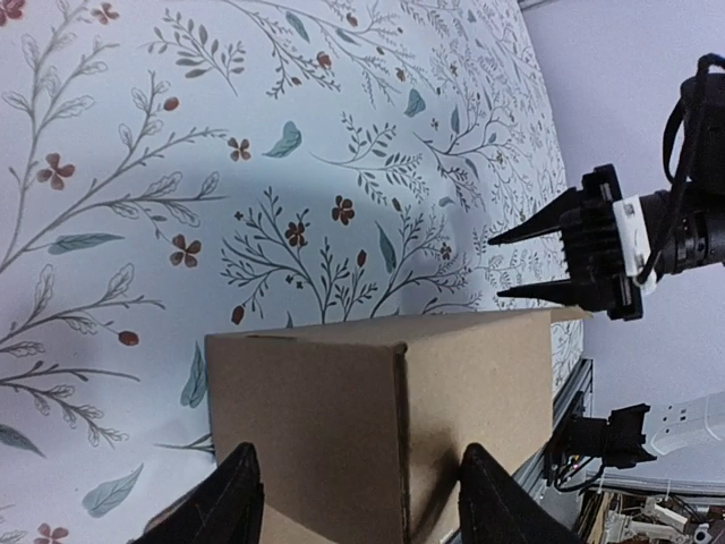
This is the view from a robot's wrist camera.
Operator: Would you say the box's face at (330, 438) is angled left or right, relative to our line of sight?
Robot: left
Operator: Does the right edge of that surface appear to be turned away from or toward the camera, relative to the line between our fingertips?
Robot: toward
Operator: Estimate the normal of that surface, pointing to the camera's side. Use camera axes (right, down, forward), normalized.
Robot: [-0.69, -0.06, -0.72]
